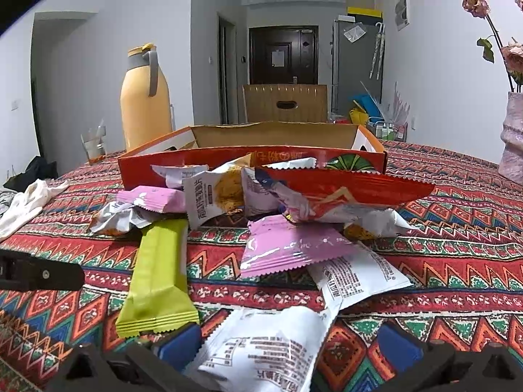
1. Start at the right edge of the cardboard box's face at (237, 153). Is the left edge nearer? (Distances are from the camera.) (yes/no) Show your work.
Normal (right, down, forward): (-0.07, -0.94, -0.33)
Result: no
